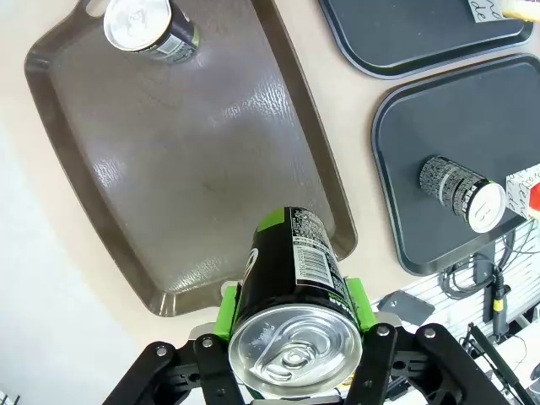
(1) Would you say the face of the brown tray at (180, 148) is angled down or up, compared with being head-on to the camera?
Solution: down
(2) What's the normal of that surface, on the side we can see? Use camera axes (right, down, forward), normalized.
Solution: [0.06, 0.36, -0.93]
